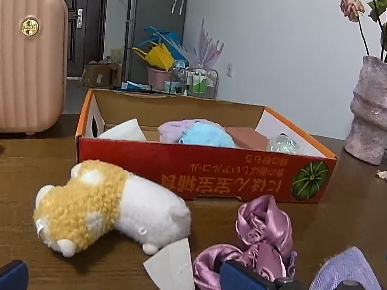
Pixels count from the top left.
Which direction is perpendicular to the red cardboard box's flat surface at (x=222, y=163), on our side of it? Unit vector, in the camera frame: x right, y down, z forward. [0.24, 0.44, -0.86]
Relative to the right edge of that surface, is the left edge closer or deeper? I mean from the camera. Closer
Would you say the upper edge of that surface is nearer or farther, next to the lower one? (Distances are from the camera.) Nearer
